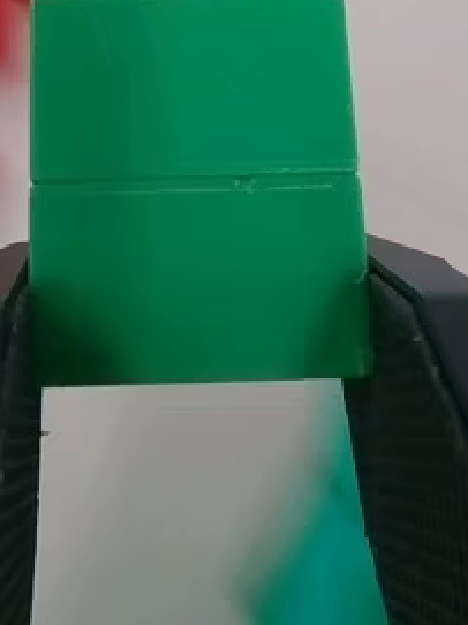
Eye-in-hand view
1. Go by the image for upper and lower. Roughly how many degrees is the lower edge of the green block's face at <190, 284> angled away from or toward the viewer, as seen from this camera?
2° toward
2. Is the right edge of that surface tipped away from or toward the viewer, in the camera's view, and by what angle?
1° away
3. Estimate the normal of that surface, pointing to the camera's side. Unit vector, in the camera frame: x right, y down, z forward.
x=0.07, y=0.00, z=-1.00
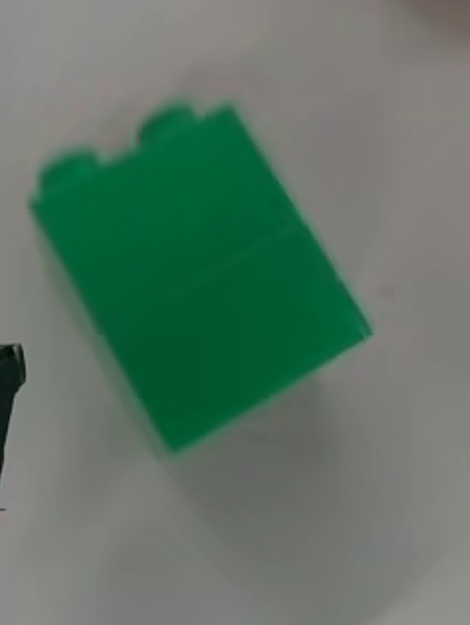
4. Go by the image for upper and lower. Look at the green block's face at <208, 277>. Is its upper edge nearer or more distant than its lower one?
more distant
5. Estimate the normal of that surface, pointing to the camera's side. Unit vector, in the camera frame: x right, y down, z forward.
x=0.08, y=-0.20, z=-0.98
